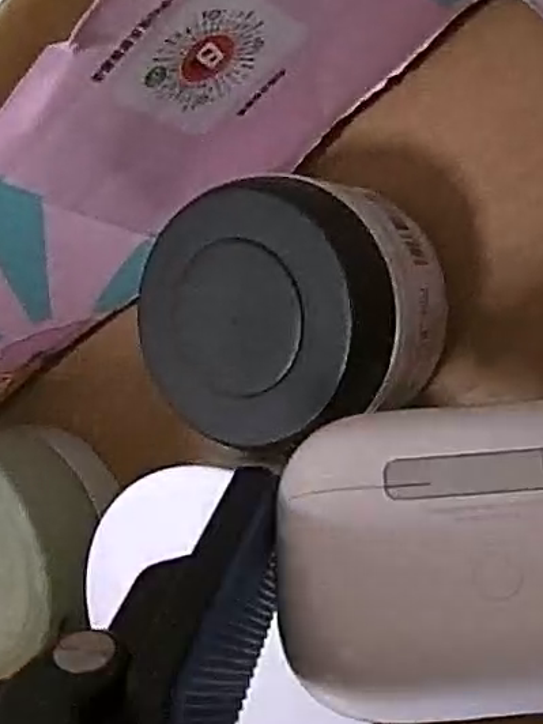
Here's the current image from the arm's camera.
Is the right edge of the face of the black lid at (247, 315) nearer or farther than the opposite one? nearer
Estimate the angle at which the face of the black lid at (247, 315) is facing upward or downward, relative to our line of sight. down by 1 deg
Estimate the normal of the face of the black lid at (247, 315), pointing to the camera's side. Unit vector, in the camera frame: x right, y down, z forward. x=-0.45, y=0.07, z=-0.89
